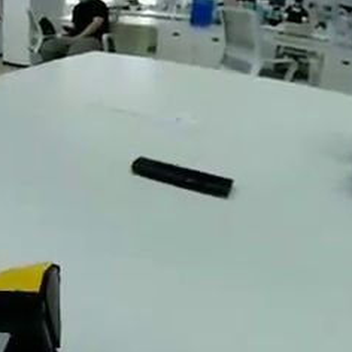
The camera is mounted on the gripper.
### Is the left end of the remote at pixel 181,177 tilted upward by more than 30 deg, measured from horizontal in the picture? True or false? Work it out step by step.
Ends: left 131,163; right 231,189
Result: False.

